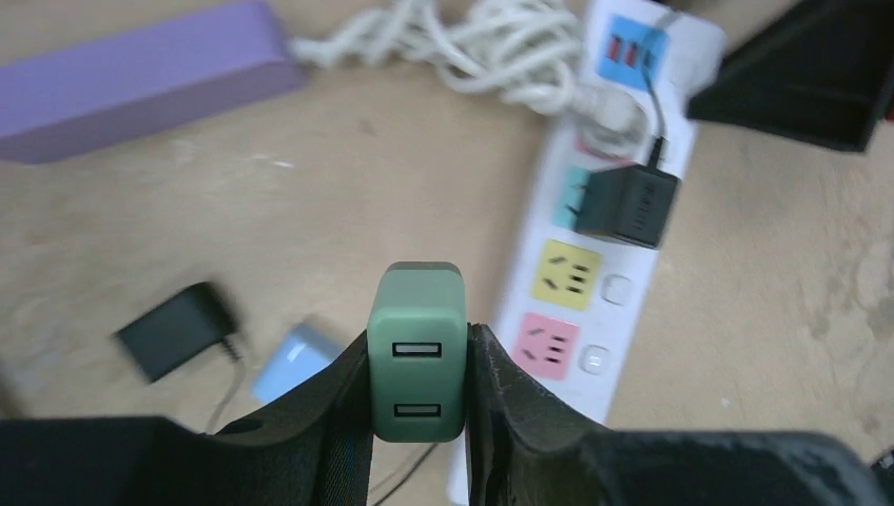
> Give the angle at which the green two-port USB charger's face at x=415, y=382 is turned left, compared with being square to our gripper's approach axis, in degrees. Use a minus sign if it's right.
-1
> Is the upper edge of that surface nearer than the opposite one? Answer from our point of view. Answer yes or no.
Yes.
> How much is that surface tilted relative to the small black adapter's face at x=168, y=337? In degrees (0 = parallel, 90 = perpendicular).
12°.
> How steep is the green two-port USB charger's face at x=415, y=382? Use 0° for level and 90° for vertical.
10°.
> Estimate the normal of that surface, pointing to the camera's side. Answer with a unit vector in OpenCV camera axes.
(0.01, 0.24, -0.97)
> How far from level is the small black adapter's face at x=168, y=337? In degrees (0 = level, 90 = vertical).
3°.
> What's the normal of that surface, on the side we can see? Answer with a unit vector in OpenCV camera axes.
(0.10, 0.05, -0.99)
